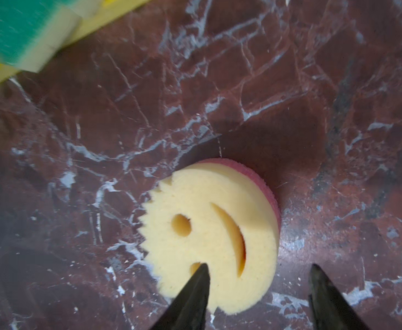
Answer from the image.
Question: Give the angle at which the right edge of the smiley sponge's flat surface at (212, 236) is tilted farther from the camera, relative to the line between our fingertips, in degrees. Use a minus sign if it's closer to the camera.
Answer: -13

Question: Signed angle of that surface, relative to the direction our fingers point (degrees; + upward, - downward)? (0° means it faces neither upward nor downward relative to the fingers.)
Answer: 16

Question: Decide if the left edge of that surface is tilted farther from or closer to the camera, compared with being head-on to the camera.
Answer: Farther from the camera

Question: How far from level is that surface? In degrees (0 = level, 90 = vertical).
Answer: 2°

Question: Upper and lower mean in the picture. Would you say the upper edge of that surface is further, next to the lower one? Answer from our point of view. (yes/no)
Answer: No

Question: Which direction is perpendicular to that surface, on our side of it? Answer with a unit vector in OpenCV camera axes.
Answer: (-0.48, 0.17, -0.86)

